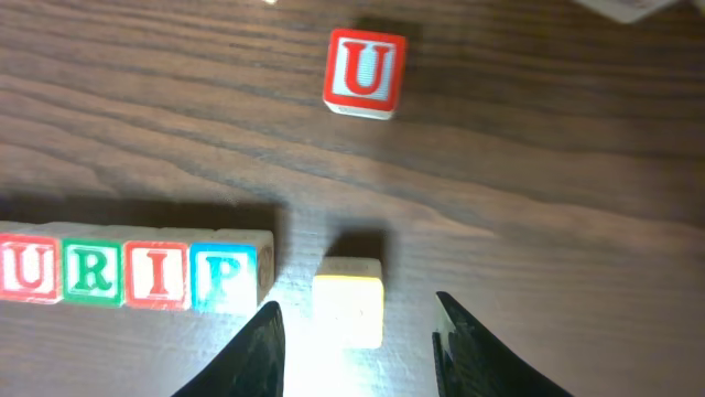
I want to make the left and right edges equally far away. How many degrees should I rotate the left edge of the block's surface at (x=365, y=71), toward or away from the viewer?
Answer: Turn it toward the viewer by 1 degree.
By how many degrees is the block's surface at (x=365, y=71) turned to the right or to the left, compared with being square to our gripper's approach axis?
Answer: To the left by 3 degrees.
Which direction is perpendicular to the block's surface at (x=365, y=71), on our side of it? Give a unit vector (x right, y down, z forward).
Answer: [-0.04, 0.10, -0.99]
